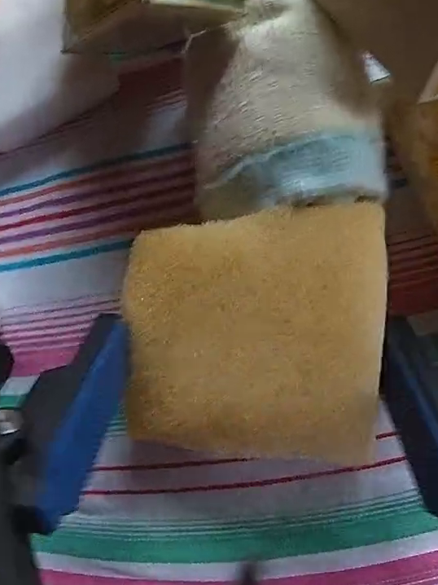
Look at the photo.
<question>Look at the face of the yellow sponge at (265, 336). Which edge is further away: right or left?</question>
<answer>the left edge</answer>
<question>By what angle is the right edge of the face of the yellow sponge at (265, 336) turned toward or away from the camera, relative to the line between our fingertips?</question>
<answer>toward the camera by 17°</answer>
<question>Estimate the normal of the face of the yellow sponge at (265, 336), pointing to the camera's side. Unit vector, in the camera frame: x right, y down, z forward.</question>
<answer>x=-0.34, y=-0.11, z=-0.93</answer>
